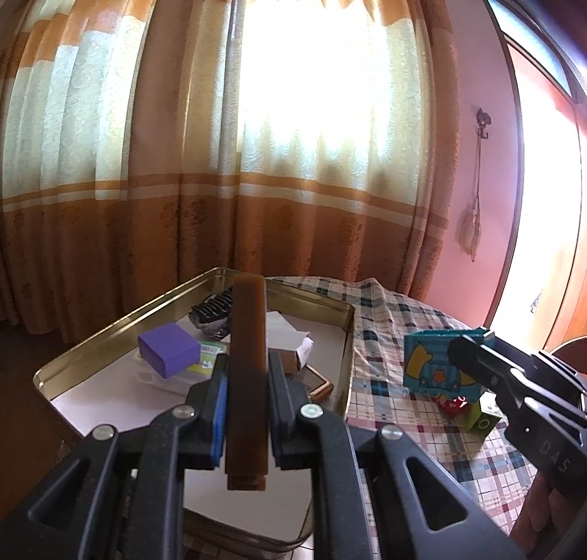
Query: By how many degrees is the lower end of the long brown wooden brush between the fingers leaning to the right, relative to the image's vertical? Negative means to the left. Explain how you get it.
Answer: Ends: lower [247, 491]; upper [250, 274]
Result: -1
